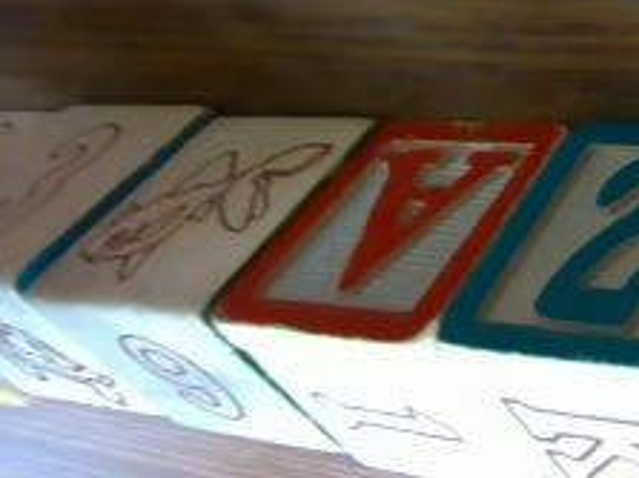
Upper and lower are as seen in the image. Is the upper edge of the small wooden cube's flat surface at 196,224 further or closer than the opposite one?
further
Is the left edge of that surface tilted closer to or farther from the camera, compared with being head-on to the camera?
farther
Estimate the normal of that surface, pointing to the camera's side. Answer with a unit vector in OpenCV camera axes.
x=-0.56, y=-0.61, z=-0.56
